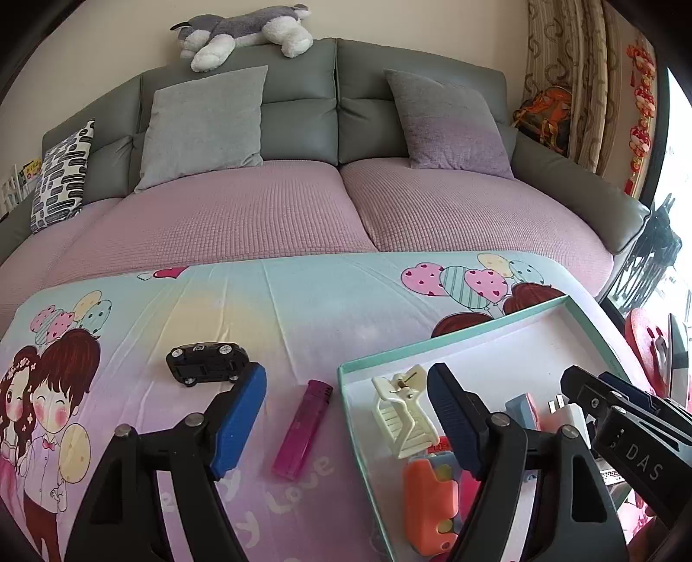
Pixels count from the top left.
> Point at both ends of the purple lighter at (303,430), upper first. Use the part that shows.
(323,381) and (282,478)
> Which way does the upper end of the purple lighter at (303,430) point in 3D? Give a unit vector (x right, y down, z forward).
[0.31, -0.64, 0.71]
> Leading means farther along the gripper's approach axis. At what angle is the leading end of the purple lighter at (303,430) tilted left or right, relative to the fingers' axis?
Right by 21°.
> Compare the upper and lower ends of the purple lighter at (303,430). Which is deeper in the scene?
The upper end.
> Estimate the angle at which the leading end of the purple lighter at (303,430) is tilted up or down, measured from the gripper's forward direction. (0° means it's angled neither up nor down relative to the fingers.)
Up by 31°.
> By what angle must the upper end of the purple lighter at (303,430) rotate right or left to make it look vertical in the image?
Turn it left by 23°.
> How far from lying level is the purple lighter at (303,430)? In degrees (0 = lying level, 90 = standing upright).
1°.
